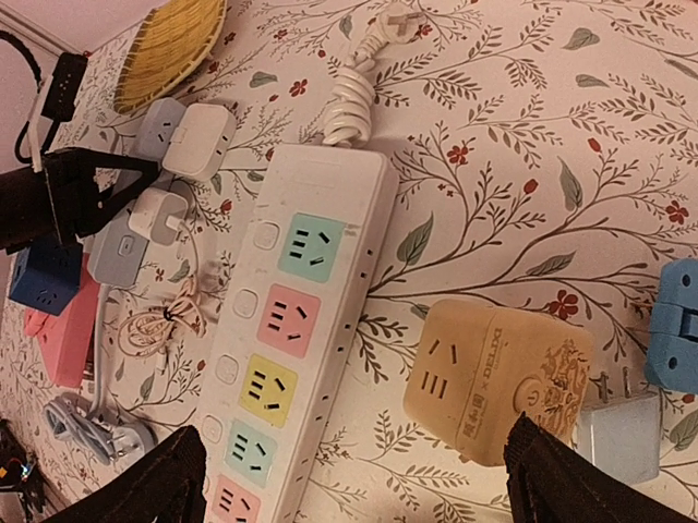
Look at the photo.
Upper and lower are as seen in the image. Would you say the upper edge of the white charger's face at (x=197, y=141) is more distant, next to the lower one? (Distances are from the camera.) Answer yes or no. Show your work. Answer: Normal (right, down, forward): [-0.23, -0.16, -0.96]
Result: yes
